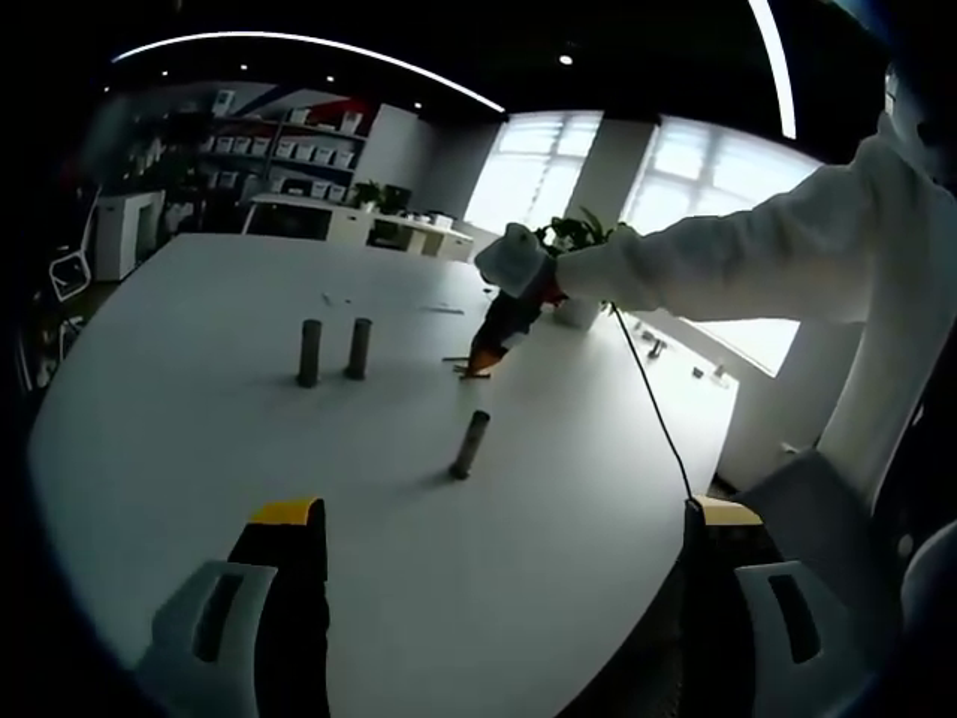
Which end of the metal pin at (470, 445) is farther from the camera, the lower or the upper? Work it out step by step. Ends: lower (456, 478); upper (484, 412)
Axis, upper to lower (right, down, forward): (-0.33, 0.86, 0.39)
Result: the lower end
